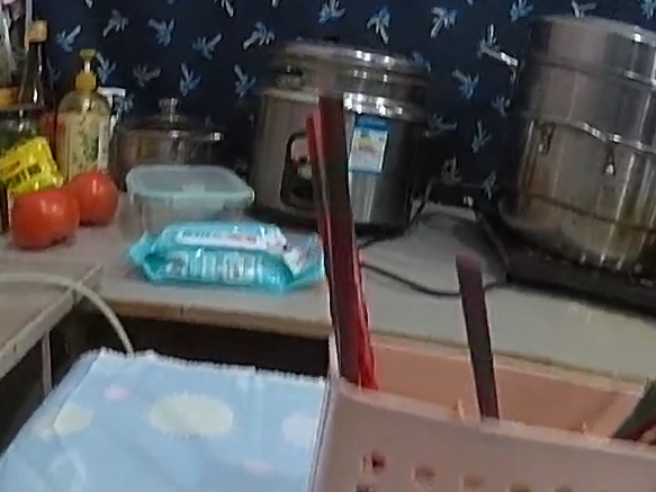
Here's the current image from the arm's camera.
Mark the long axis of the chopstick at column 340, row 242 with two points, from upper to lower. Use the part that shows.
column 322, row 96 and column 357, row 390
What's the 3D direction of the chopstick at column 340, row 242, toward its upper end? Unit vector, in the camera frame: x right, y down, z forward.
[-0.12, -0.95, -0.28]
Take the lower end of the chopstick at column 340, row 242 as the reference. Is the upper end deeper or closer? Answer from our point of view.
Closer.
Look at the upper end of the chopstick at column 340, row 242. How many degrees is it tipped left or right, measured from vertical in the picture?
Left by 7°.
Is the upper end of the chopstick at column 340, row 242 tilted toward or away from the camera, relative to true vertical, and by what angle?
Toward the camera by 1°.
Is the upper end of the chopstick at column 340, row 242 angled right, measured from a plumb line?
No.
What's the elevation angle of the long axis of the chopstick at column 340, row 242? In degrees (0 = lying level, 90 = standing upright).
74°.
